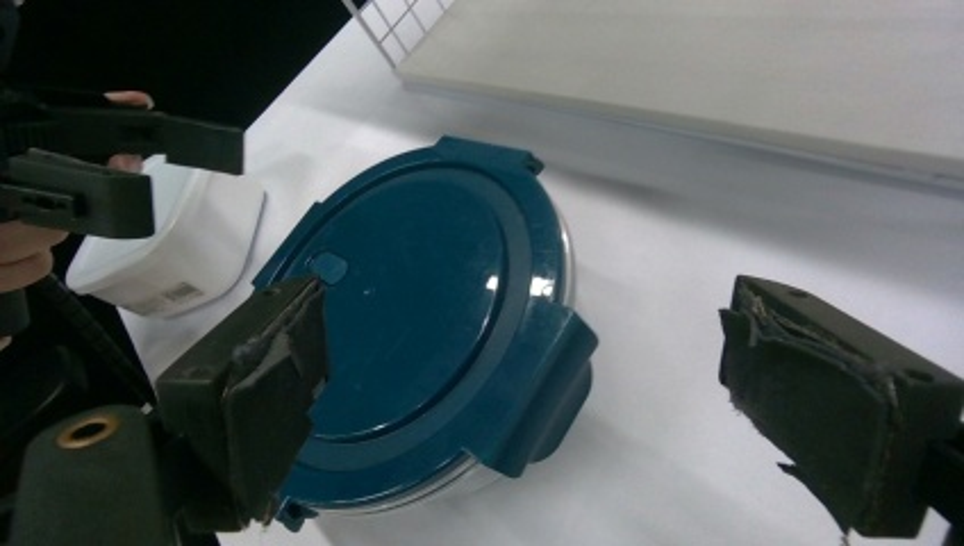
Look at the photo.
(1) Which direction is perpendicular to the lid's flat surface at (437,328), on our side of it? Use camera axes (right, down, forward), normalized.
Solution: x=-0.44, y=-0.50, z=-0.75
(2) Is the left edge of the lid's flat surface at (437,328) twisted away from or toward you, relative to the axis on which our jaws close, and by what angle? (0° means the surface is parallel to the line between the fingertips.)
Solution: Away by 27°.
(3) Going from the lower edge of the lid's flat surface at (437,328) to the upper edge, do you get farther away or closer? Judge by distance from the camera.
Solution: Farther away.
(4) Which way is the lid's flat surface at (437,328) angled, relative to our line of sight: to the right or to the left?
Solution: Left.
